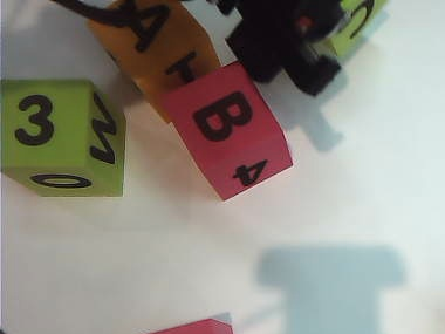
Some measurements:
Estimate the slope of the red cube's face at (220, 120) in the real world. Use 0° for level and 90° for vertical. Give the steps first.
Normal (right, down, forward): (-0.22, -0.31, -0.93)
Up: (-0.22, -0.36, -0.91)
Result: 3°
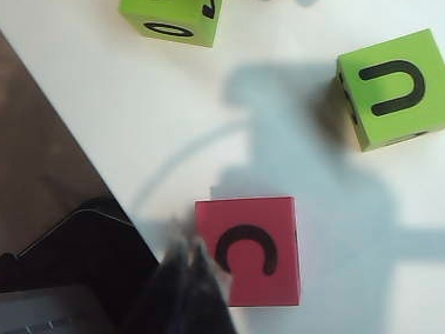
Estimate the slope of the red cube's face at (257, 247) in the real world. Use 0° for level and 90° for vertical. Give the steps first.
Normal (right, down, forward): (-0.16, -0.05, -0.99)
Up: (-0.16, -0.06, -0.99)
Result: 0°
